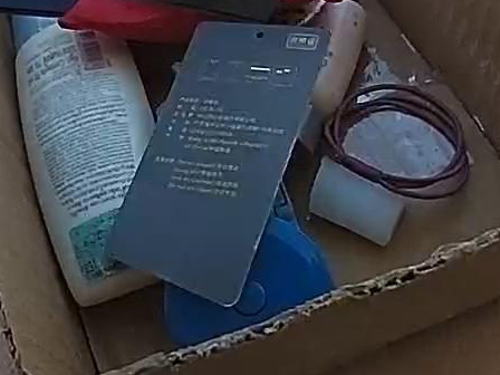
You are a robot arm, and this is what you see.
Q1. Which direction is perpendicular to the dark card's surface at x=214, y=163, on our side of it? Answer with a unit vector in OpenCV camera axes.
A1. x=-0.31, y=-0.43, z=-0.85

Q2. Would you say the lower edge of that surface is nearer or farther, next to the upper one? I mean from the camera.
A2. Nearer

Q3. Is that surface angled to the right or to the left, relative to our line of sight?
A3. To the left

